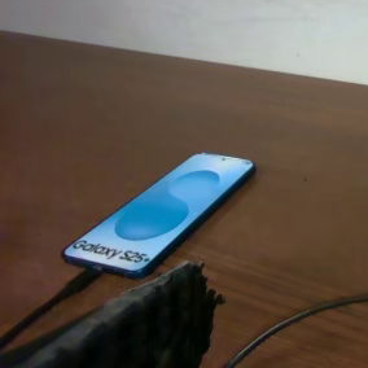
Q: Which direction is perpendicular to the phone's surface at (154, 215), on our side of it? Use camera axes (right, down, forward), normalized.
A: (-0.22, -0.82, -0.53)
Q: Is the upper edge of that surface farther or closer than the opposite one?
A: farther
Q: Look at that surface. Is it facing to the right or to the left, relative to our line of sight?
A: left
